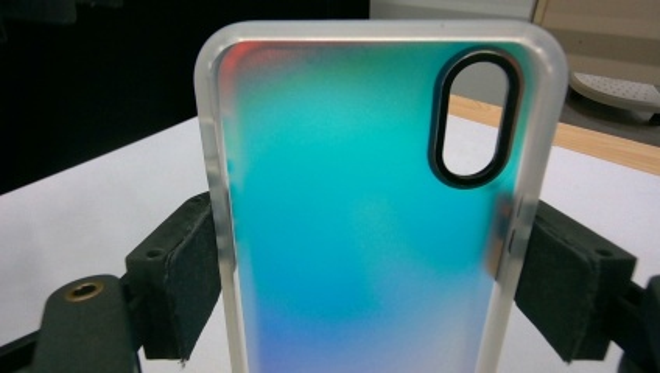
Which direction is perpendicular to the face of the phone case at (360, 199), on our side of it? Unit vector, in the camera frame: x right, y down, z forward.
(-0.02, 0.41, -0.91)
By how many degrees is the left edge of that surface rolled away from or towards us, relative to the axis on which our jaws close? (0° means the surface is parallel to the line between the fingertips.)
Away from us by 2 deg
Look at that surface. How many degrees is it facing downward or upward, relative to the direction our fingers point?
Downward by 7 deg
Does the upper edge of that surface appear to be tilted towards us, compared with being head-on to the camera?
Yes
